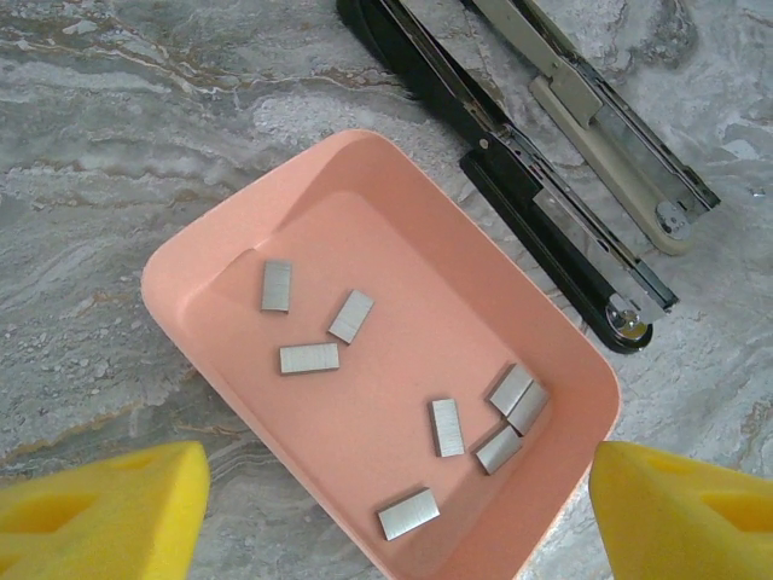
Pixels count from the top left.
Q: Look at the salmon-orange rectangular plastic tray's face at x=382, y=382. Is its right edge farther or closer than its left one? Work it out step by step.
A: Normal (right, down, forward): (0.24, -0.34, -0.91)
Result: farther
